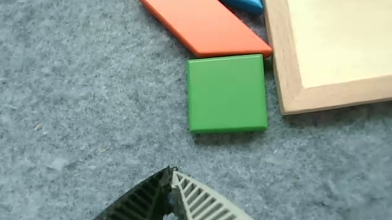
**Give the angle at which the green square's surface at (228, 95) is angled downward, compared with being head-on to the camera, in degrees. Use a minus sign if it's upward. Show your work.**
Normal (right, down, forward): [-0.13, -0.19, -0.97]
Result: -14

